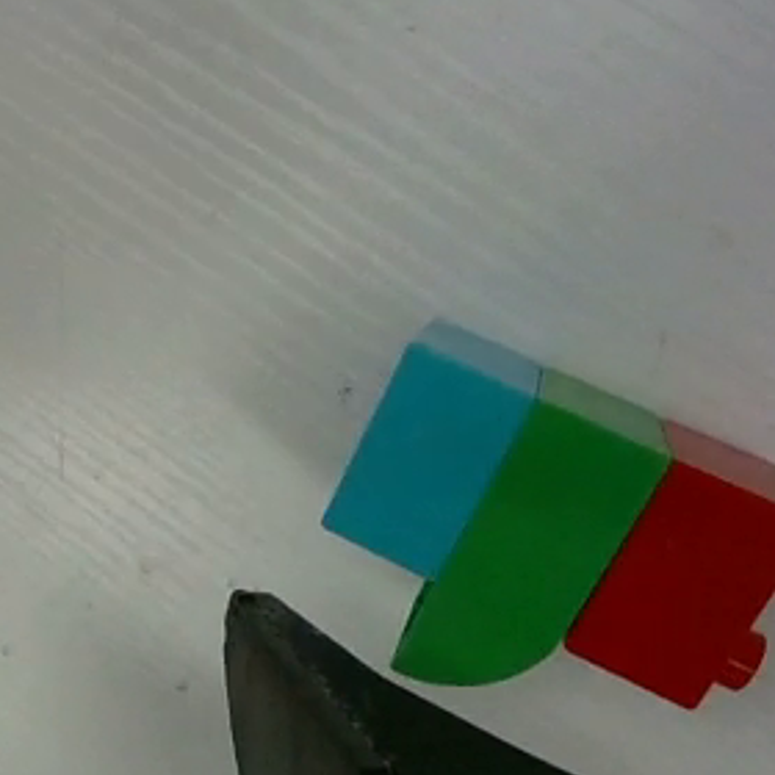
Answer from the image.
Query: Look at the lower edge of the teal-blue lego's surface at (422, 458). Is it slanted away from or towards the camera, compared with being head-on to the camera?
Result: Away
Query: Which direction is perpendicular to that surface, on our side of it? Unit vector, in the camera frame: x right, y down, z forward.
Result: [-0.16, 0.14, -0.98]
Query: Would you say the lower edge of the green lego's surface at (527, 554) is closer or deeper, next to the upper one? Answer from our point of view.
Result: Deeper
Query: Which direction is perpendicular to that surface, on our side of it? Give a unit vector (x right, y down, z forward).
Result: [-0.13, 0.19, -0.97]
